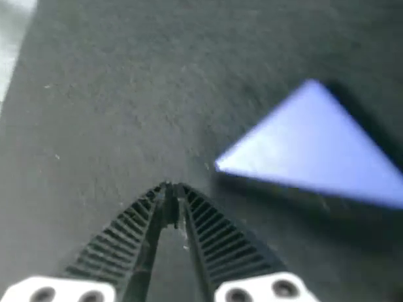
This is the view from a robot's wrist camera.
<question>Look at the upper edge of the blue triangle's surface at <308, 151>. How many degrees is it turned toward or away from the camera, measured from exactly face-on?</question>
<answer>10° toward</answer>
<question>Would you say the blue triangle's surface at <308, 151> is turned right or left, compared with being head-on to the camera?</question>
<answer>Left</answer>
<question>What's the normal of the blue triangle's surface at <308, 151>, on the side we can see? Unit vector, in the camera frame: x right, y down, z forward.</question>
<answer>(-0.60, 0.16, -0.78)</answer>
